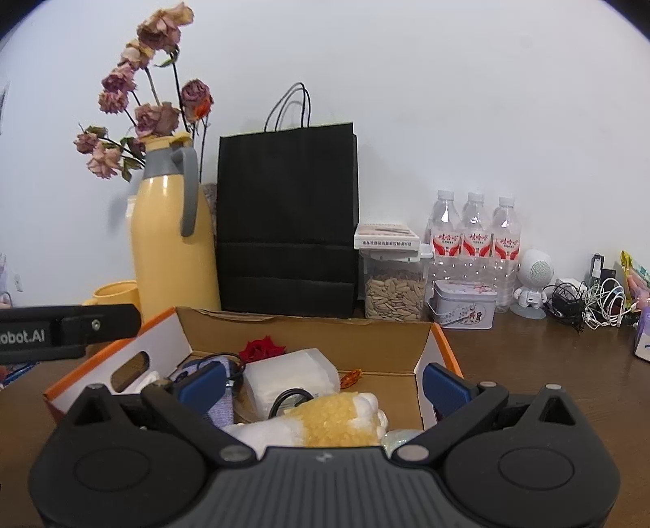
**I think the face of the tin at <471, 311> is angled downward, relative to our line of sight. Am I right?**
yes

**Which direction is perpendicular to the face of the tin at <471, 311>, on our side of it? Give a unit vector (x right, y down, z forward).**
(-0.10, 0.14, -0.99)

